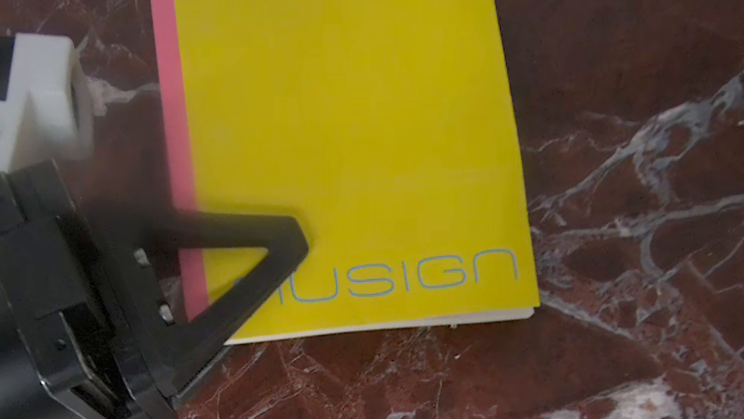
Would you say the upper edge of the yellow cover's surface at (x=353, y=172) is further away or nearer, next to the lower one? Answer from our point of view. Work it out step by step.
Normal (right, down, forward): (0.15, -0.48, -0.87)
Result: further away
